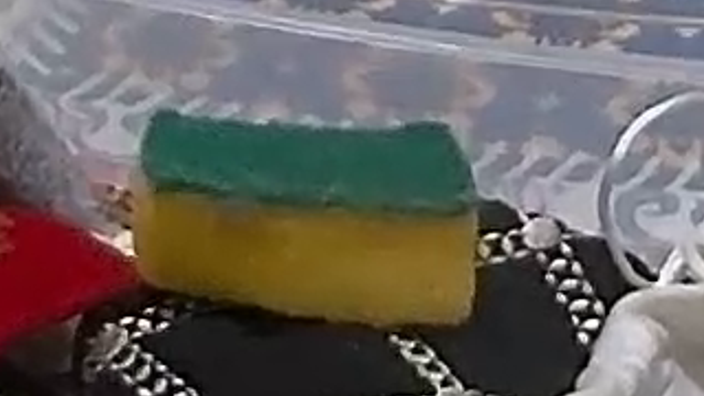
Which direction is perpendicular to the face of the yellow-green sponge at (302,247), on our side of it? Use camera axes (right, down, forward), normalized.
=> [-0.02, 0.32, -0.95]
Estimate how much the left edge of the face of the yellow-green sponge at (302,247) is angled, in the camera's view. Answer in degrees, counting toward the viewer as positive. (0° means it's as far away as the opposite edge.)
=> -3
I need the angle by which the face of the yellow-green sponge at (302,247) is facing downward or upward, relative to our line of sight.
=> Down by 21°
